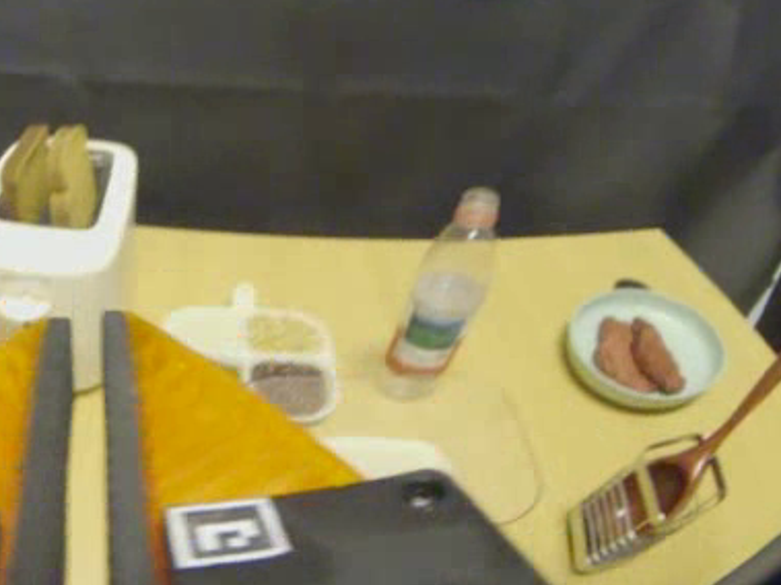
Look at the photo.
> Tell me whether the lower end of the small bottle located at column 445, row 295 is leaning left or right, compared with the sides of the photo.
Left
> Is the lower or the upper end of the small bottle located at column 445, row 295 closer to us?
The upper end
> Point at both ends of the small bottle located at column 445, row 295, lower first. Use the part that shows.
column 393, row 398 and column 487, row 189
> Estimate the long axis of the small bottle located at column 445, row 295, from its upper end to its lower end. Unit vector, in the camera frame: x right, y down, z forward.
[-0.27, 0.82, 0.50]
